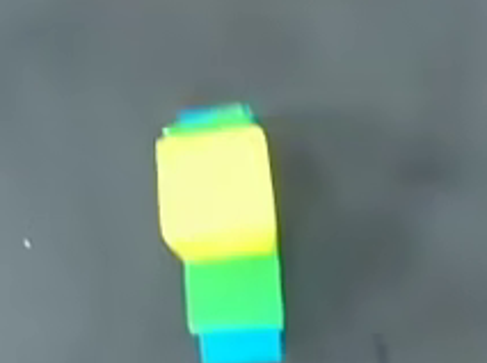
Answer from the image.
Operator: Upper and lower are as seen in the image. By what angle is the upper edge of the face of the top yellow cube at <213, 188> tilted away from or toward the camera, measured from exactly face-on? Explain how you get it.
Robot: Normal (right, down, forward): x=-0.08, y=-0.31, z=-0.95
Result: away by 18°
